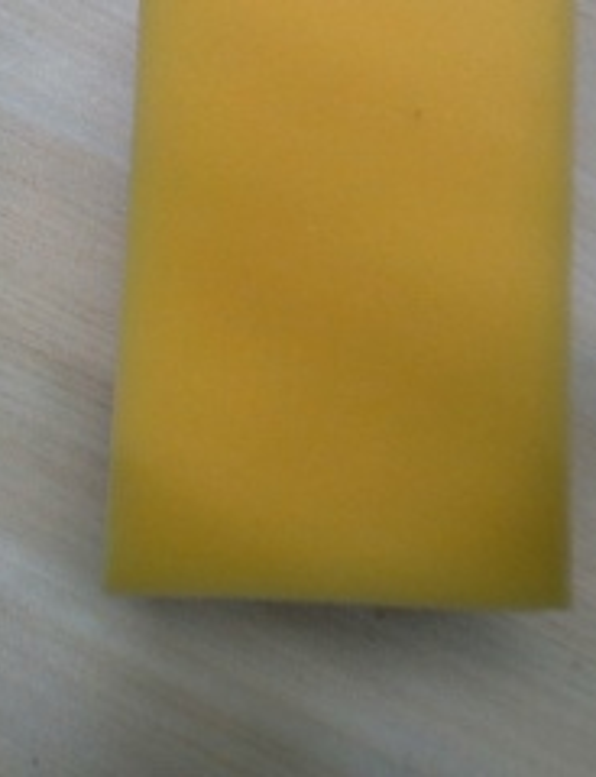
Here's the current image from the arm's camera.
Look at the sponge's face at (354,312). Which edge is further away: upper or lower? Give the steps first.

Normal (right, down, forward): [0.10, -0.10, -0.99]
Result: The upper edge

